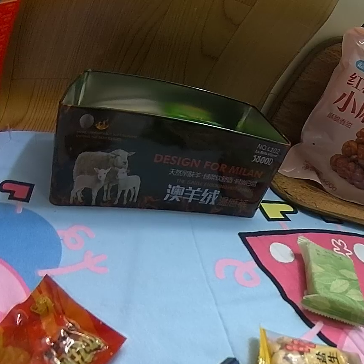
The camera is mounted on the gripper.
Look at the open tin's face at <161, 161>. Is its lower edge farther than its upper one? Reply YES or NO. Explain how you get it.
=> Normal (right, down, forward): x=0.18, y=0.51, z=-0.84
Result: YES
